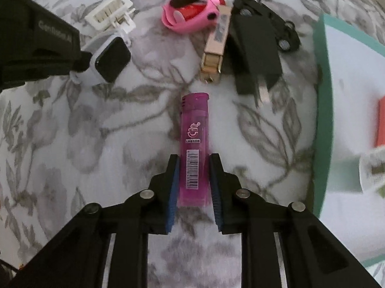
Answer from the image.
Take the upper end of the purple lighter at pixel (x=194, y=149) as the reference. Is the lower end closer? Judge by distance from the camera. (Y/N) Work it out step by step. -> Ends: lower (x=193, y=206); upper (x=195, y=92)
Axis, upper to lower (right, down, forward): (-0.02, 0.98, -0.19)
Result: Y
